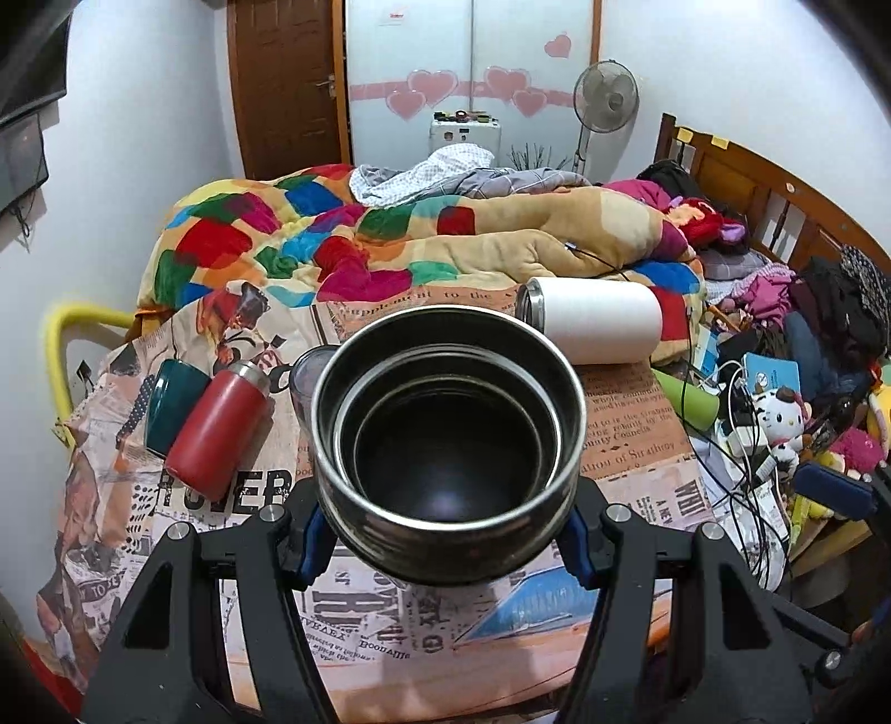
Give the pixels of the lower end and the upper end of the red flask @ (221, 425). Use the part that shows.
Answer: (191, 488) and (256, 364)
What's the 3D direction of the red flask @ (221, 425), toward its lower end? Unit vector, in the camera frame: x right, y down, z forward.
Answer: x=-0.21, y=0.76, z=-0.62
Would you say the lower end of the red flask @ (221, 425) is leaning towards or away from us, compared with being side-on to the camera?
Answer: Towards
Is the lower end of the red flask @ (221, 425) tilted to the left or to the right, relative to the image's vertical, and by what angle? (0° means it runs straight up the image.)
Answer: Left by 28°
